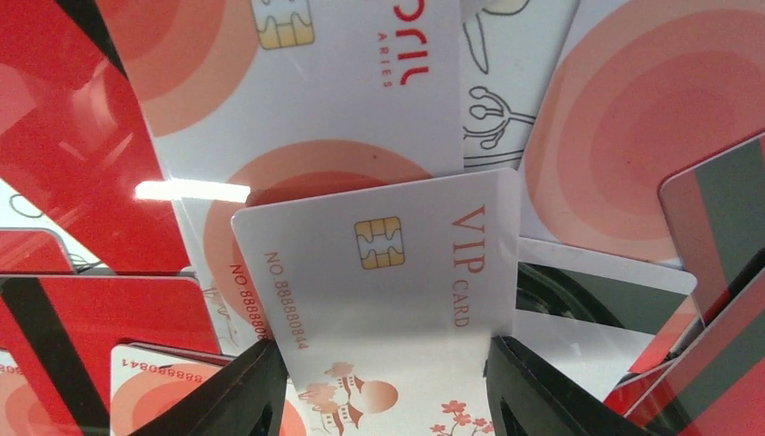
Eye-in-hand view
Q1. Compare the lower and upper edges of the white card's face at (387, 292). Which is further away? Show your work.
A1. Normal (right, down, forward): [0.04, 0.47, -0.88]
Result: Lower

